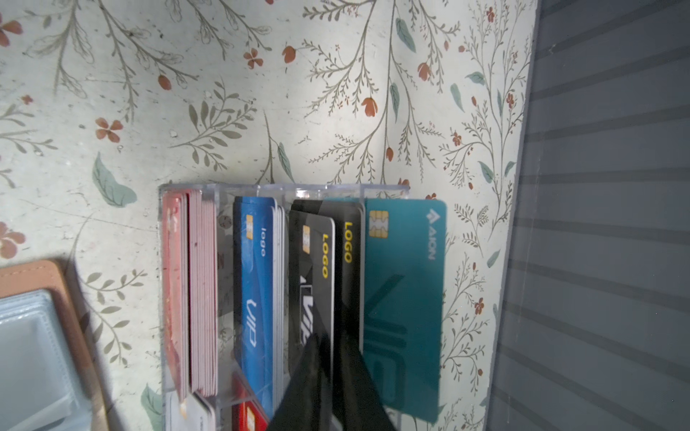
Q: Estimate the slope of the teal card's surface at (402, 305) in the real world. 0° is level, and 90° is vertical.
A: 46 deg
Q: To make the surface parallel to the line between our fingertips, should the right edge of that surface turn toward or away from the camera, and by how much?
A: turn it 20 deg away from the camera
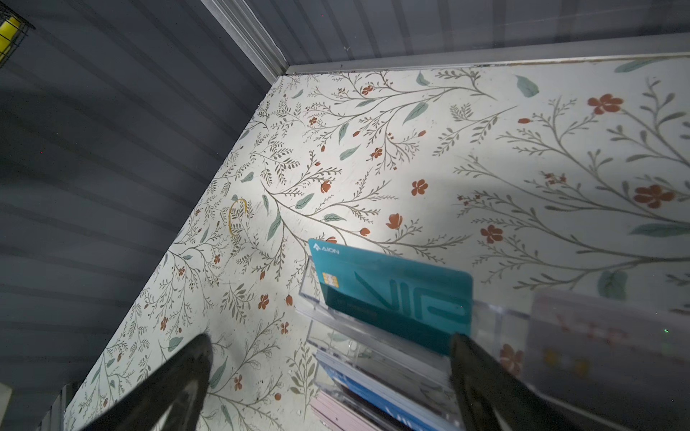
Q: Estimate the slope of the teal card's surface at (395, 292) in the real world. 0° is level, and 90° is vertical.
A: 48 deg
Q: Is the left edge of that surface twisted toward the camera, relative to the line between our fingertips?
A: no
